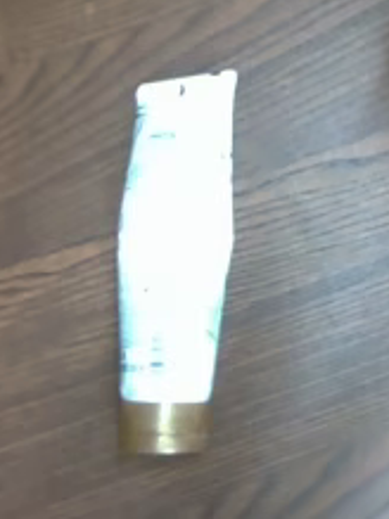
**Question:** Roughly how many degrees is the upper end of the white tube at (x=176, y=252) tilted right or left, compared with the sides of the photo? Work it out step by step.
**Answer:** Ends: upper (x=188, y=68); lower (x=164, y=454)
Result: 4° right

